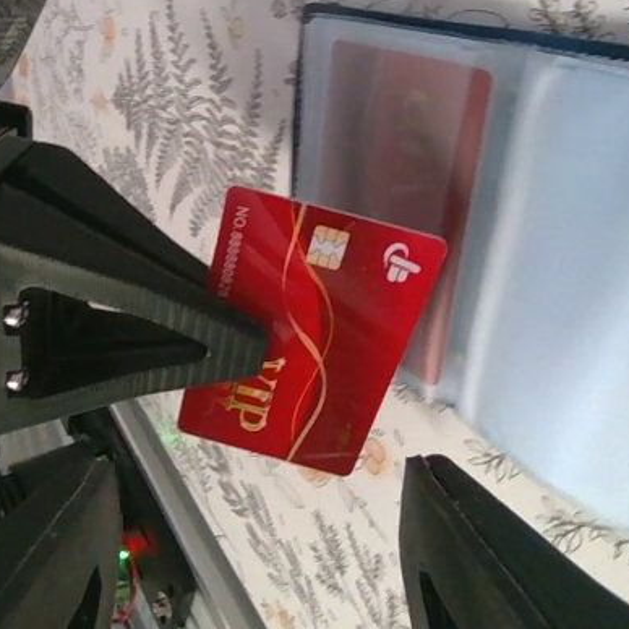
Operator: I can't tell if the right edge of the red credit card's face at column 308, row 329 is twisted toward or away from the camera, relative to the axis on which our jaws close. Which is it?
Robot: toward
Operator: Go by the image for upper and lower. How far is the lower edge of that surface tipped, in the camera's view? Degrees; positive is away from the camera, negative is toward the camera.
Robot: 36
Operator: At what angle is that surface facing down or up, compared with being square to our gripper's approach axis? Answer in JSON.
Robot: {"direction": "down", "degrees": 3}
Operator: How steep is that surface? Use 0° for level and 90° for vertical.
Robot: 49°
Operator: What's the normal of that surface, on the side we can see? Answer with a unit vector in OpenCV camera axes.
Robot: x=-0.09, y=0.56, z=-0.82
